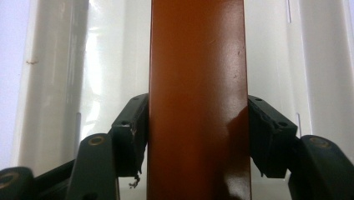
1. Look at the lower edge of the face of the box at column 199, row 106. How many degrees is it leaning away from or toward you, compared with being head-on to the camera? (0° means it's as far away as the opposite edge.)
toward by 4°
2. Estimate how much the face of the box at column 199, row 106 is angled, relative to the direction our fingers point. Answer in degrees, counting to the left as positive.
-3
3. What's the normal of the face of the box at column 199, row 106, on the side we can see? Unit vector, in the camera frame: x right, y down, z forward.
x=0.06, y=-0.11, z=-0.99
